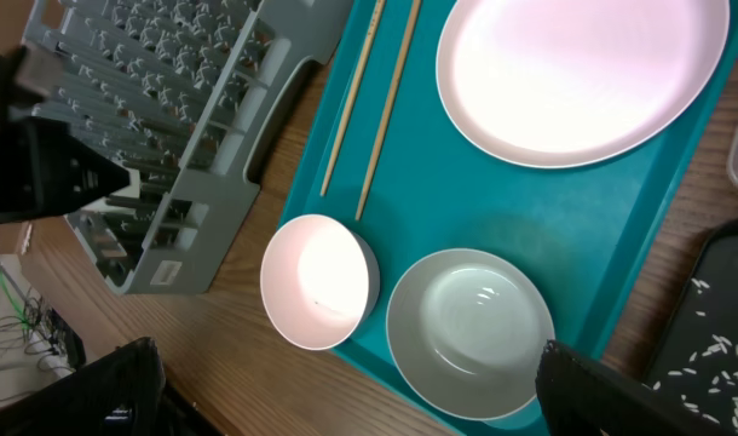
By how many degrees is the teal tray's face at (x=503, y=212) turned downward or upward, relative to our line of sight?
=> 6° upward
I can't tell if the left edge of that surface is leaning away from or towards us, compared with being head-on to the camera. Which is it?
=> Away from us
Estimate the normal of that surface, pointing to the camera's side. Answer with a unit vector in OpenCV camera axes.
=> [-0.47, -0.09, -0.88]
